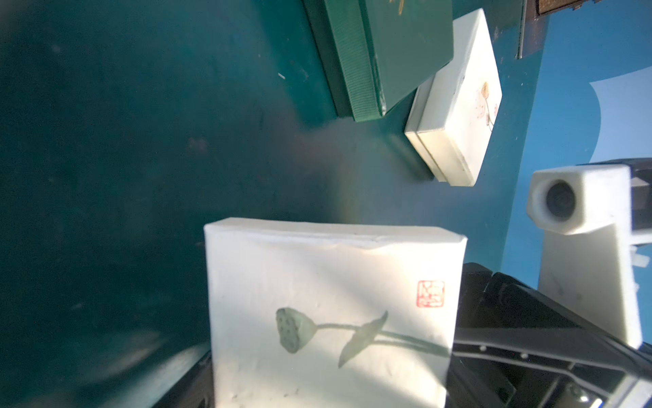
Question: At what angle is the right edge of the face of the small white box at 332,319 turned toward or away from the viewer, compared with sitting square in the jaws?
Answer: 1 degree toward

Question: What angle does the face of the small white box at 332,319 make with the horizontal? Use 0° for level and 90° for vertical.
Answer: 42 degrees

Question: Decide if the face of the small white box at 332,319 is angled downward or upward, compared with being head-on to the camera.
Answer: down

